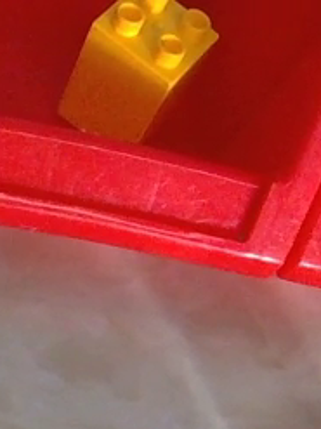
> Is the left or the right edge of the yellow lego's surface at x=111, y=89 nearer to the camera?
Right.
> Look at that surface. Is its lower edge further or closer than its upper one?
Further.
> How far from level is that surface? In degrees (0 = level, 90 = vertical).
89 degrees.
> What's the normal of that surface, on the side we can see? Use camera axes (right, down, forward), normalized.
(-0.47, 0.51, -0.72)
